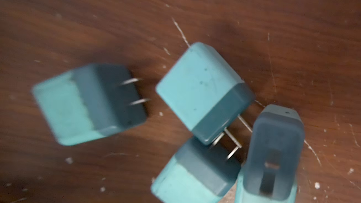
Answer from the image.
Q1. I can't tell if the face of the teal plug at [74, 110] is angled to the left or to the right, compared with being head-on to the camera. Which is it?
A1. Left.

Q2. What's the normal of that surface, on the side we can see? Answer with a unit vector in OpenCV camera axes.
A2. (-0.52, 0.14, -0.84)

